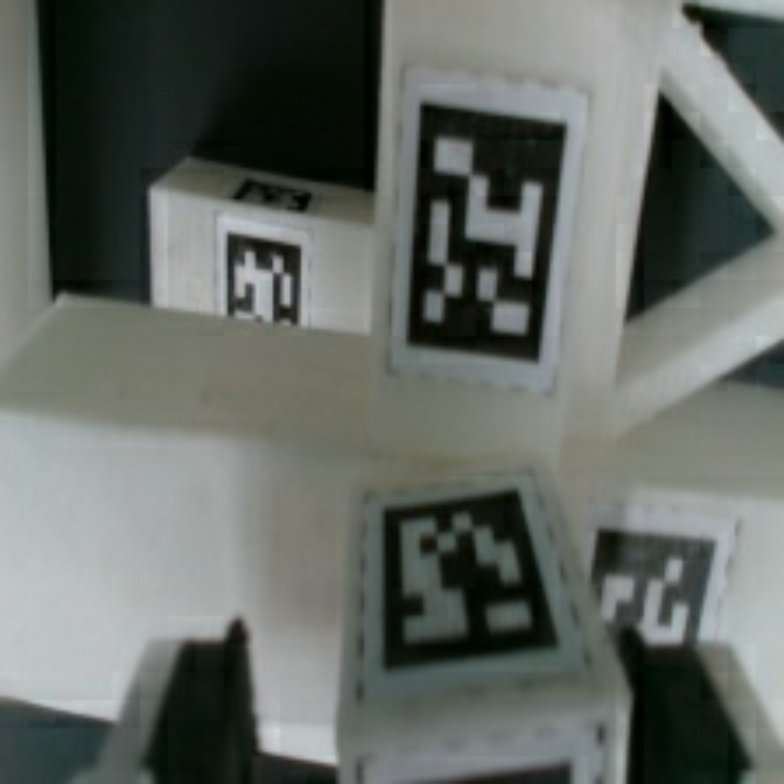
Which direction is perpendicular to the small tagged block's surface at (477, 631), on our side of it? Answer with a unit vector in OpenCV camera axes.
(-0.08, -0.91, -0.41)
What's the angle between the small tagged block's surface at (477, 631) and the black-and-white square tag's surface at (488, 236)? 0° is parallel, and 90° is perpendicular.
89 deg
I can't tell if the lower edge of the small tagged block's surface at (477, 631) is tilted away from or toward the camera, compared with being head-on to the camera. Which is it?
toward
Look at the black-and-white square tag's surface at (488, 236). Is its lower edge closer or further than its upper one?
further
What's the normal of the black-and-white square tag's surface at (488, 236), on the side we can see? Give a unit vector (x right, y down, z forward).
(0.00, 0.40, -0.92)
